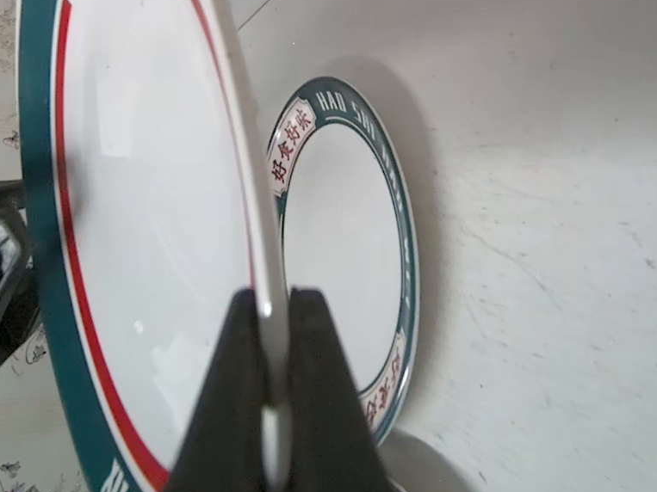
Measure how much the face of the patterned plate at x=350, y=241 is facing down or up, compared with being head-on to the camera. 4° down.
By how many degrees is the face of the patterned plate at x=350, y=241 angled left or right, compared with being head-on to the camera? 58° left.
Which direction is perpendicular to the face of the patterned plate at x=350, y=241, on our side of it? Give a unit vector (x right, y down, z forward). (-0.87, 0.04, -0.50)
